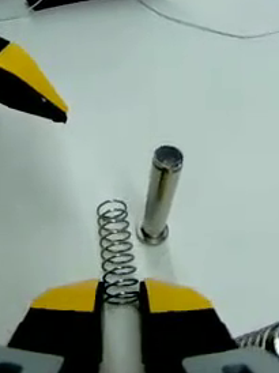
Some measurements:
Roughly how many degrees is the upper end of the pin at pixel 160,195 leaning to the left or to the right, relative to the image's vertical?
10 deg to the right

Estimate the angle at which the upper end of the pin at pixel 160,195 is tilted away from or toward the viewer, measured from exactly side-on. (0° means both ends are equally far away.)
56 deg toward the viewer

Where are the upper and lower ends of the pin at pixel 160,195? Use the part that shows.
168,145 and 151,244

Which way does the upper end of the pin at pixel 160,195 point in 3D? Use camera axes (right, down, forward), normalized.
(0.05, -0.61, -0.79)

